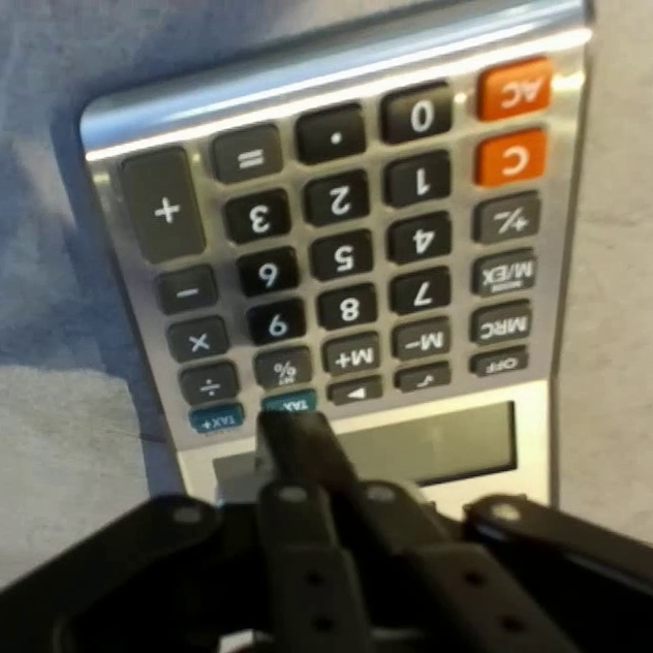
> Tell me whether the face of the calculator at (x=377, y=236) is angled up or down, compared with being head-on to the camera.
Down.
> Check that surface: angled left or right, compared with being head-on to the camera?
Right.
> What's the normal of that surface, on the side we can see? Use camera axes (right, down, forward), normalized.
[0.22, 0.55, -0.81]
